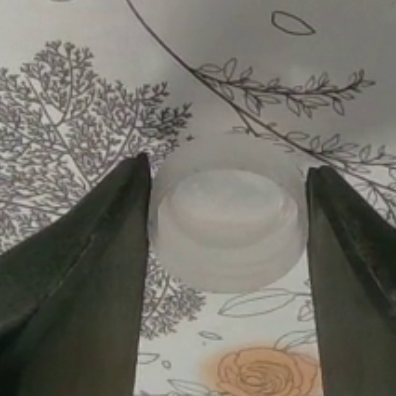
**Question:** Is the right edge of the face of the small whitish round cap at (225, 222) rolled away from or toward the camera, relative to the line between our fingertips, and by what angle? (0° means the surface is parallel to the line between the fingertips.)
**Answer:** 5° away

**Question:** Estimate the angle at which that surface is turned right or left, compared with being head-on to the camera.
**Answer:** 5° right

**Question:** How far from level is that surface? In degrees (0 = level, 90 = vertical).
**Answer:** 27°

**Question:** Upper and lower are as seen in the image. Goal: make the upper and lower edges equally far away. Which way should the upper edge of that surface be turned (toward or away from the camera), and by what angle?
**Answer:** turn it 19° away from the camera

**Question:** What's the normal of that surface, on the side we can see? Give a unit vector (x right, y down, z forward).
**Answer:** (0.04, 0.30, -0.95)

